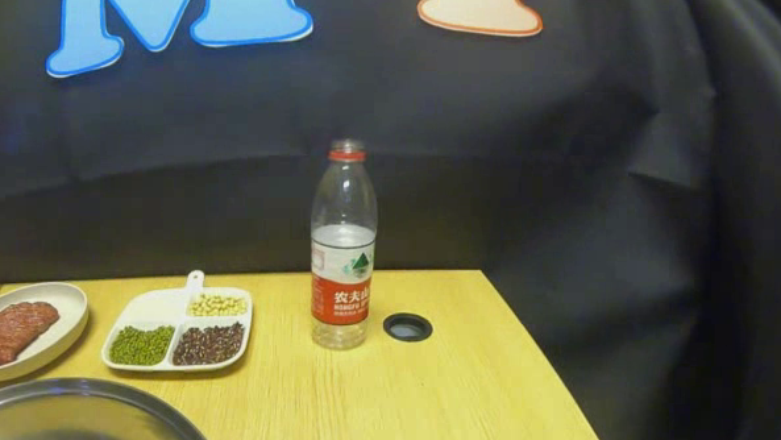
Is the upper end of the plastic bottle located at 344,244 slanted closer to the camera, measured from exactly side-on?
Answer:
yes
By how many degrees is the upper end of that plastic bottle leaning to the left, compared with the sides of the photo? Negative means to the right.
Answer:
-4
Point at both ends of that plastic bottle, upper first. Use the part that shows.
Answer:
349,140 and 336,348
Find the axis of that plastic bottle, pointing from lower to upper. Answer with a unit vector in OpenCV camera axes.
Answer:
x=0.09, y=-0.98, z=-0.15
